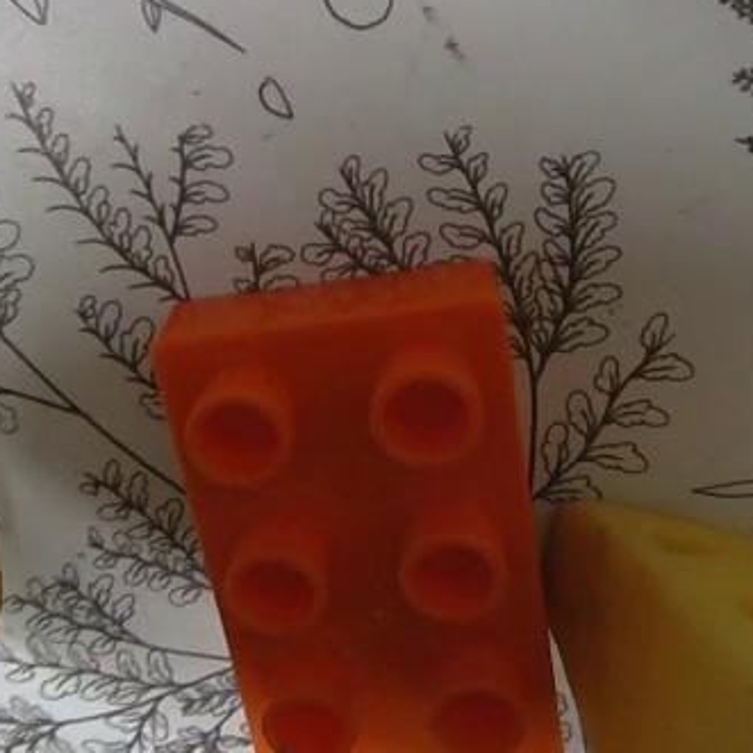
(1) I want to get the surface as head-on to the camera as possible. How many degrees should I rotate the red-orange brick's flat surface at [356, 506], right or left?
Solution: 0°.
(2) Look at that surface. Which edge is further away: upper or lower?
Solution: Lower.
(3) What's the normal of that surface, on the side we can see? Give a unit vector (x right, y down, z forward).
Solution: [0.02, 0.43, -0.90]
